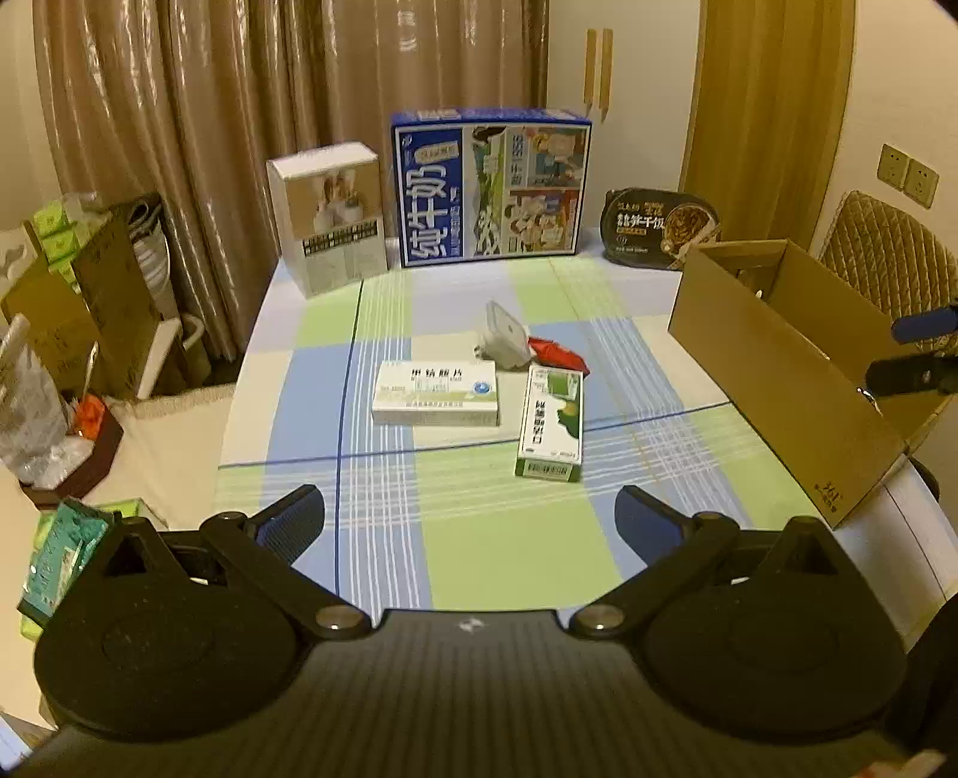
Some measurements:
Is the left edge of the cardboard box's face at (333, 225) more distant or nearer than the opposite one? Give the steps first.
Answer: Normal (right, down, forward): (0.56, 0.60, -0.57)
Result: Nearer
